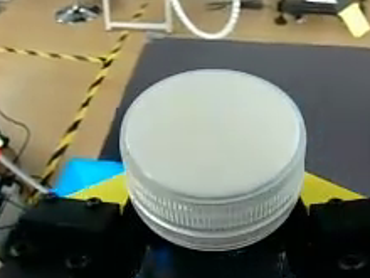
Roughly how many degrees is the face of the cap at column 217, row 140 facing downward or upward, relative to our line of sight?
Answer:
Upward by 34 deg
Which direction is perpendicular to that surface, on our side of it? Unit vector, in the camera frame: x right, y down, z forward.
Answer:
x=-0.06, y=-0.56, z=-0.83
